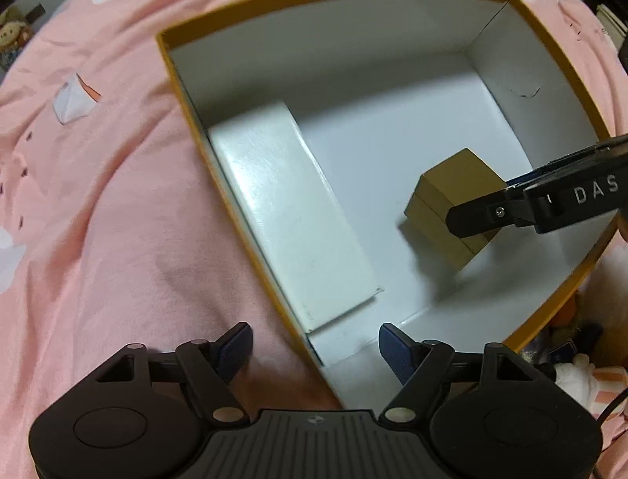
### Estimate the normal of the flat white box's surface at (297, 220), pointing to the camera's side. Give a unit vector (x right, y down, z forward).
x=0.17, y=-0.14, z=-0.98

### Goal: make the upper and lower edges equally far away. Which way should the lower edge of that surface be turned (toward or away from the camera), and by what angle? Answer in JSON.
{"turn": "away", "degrees": 12}

